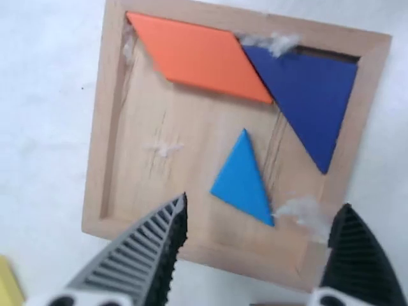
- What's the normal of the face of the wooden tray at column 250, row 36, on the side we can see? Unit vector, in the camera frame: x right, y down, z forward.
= (-0.20, 0.23, -0.95)
